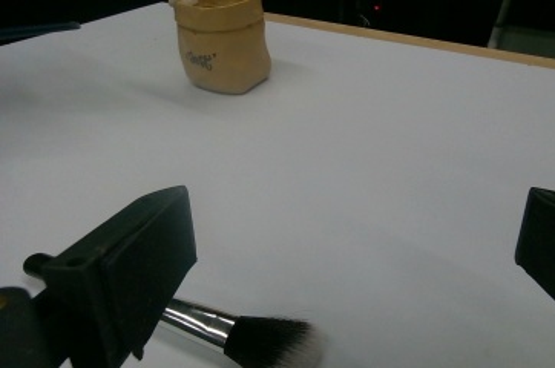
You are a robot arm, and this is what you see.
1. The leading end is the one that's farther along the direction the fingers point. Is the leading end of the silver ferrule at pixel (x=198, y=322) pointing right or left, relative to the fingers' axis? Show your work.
Ends: left (x=164, y=310); right (x=230, y=334)
Axis, right to left (right, down, forward): x=-0.86, y=-0.11, z=0.50
Fingers: x=0.13, y=-0.31, z=0.94
Result: Left
